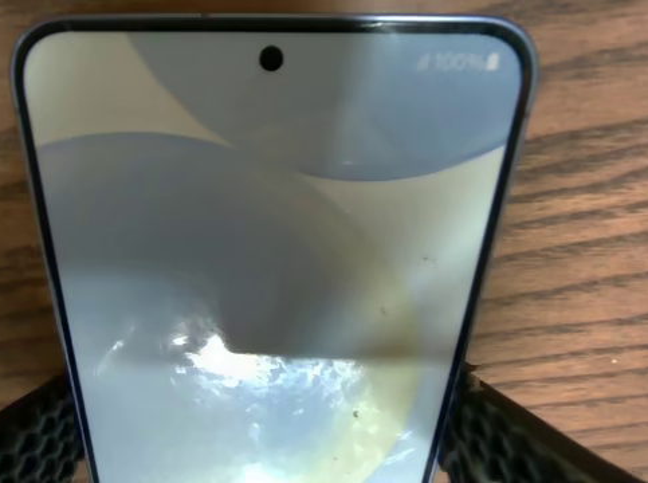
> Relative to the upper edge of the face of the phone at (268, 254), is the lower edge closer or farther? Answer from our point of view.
Farther.
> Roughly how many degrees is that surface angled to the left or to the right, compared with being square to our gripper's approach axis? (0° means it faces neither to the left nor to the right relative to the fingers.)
0°.
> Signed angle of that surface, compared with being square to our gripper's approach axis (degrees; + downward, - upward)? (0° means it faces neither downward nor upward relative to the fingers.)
-3
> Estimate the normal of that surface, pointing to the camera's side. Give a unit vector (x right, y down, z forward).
[0.16, 0.39, -0.91]
